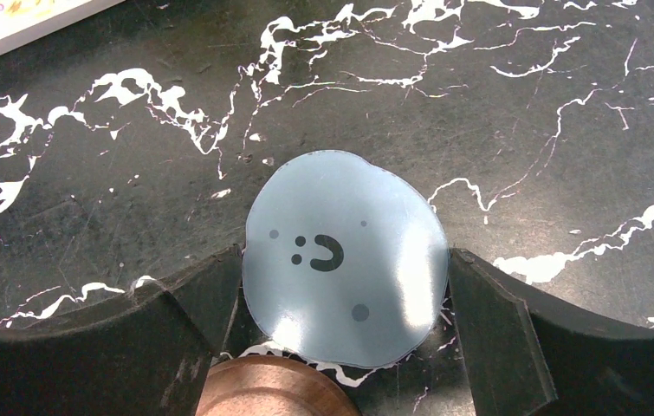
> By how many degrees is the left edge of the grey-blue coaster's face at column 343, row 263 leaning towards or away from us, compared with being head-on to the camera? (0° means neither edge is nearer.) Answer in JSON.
{"direction": "away", "degrees": 5}
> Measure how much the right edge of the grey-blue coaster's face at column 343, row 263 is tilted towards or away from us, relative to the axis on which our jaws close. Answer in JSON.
{"direction": "towards", "degrees": 3}
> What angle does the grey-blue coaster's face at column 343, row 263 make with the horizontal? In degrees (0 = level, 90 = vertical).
2°
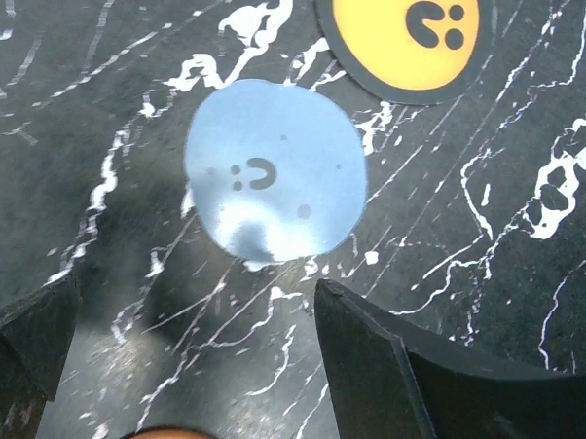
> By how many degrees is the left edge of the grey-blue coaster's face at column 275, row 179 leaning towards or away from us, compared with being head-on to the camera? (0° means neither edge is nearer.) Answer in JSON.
{"direction": "towards", "degrees": 12}
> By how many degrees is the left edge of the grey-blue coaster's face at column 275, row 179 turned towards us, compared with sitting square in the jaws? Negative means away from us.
3
